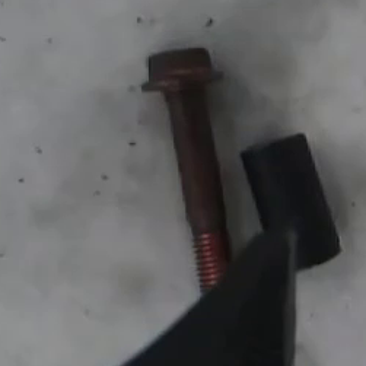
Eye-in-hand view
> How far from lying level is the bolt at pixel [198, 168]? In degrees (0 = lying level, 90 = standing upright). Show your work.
Ends: upper [177, 50]; lower [219, 288]
Axis, lower to upper (right, down, forward): [-0.18, -0.98, -0.04]
Up: [0.01, 0.00, -1.00]
Result: 2°
